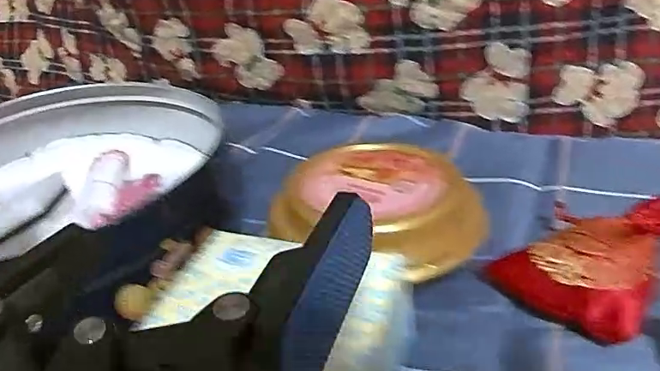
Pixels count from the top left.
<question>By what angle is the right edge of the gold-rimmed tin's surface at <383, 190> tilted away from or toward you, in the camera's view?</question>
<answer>7 degrees toward me</answer>
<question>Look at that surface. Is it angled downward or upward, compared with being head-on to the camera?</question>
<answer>upward</answer>
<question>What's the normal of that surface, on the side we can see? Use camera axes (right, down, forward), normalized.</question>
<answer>(-0.10, -0.86, -0.50)</answer>
